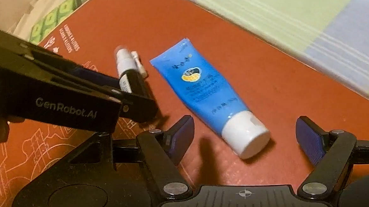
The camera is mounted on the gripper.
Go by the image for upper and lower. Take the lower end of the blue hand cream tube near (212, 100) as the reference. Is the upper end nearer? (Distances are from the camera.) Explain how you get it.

Ends: upper (166, 46); lower (259, 151)
Axis, lower to upper (right, down, forward): x=-0.38, y=-0.55, z=0.74
Result: nope

